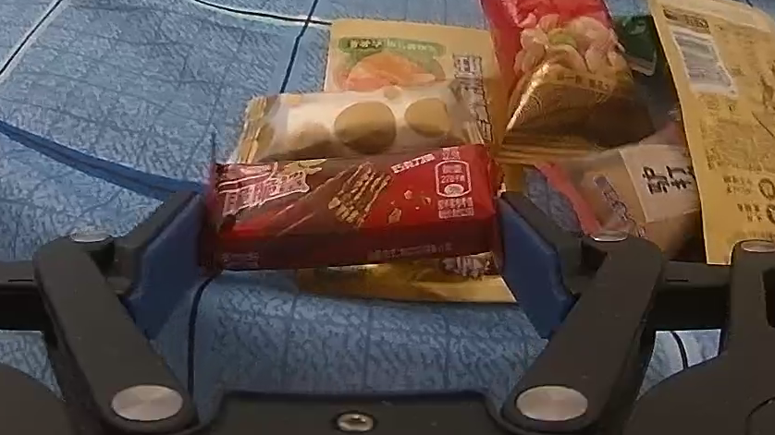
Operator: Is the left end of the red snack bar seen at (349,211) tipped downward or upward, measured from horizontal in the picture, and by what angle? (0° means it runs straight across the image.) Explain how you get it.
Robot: Ends: left (202,218); right (496,199)
Result: down by 4°
